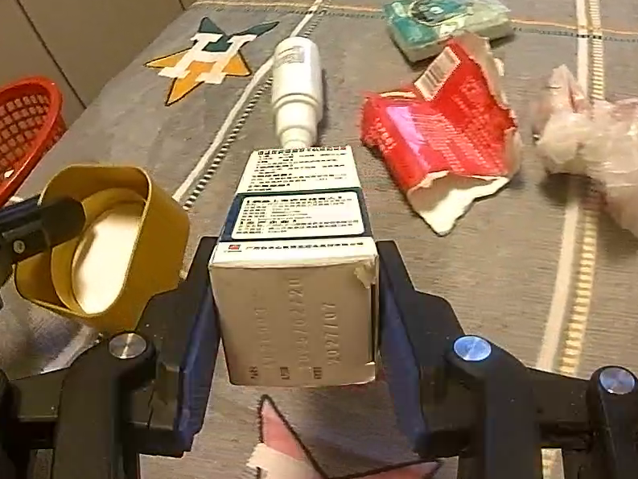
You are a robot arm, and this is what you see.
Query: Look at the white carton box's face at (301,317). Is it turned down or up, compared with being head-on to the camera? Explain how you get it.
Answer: Normal (right, down, forward): [0.00, 0.45, -0.89]
Result: Down.
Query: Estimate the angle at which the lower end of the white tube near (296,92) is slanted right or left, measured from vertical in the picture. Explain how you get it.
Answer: Ends: lower (298,148); upper (295,37)
Result: 2 degrees right.
